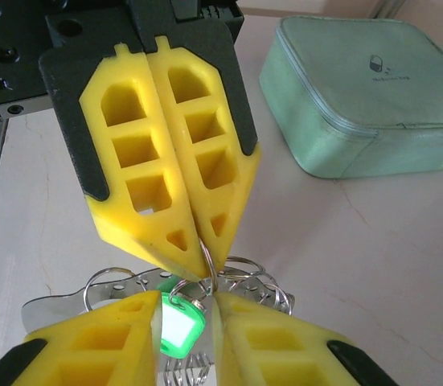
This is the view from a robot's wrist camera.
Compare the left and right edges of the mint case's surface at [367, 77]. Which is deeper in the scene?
The right edge.

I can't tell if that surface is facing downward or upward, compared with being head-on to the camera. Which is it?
Upward.

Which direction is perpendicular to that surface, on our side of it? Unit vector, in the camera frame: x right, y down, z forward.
(0.25, -0.53, -0.81)

